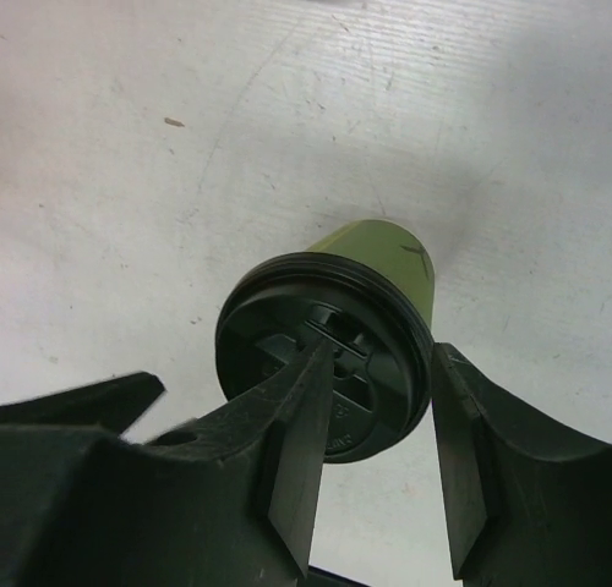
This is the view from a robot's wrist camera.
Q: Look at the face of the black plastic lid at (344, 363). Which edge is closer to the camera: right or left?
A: The right edge.
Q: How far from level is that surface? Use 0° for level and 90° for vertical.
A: 2°.
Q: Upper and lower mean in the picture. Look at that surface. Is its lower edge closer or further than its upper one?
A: Further.
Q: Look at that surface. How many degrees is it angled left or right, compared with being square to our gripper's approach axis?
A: 15° left.
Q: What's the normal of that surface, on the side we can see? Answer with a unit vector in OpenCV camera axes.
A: x=-0.37, y=0.39, z=-0.84
